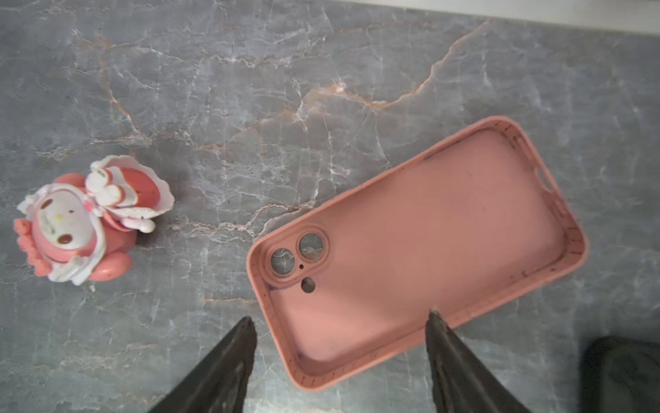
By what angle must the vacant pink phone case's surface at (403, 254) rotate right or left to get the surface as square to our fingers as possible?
turn it right by 11°
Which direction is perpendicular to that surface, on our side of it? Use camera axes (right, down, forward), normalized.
(-0.18, -0.09, -0.98)
